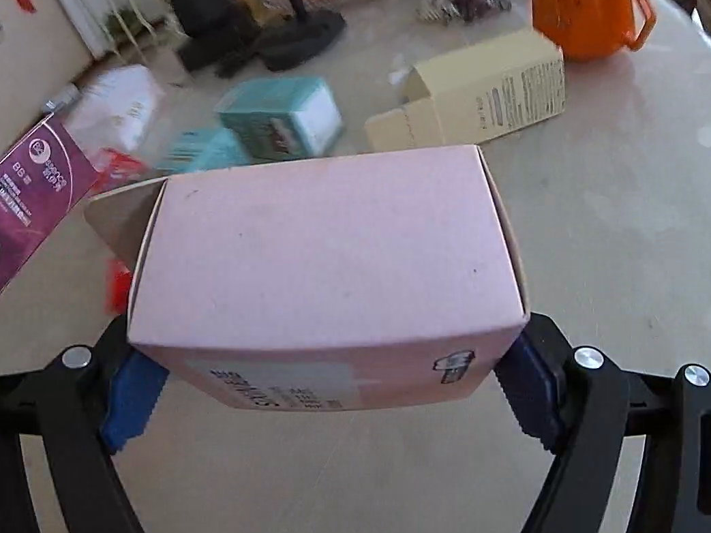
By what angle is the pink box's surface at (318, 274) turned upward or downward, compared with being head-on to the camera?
upward by 27 deg
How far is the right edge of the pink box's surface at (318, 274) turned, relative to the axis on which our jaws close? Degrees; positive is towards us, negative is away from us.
8
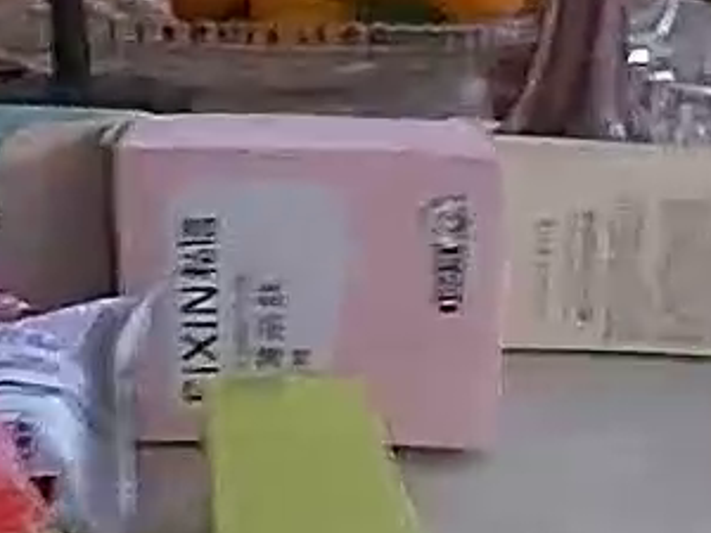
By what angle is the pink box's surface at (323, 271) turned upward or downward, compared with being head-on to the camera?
downward by 11 deg
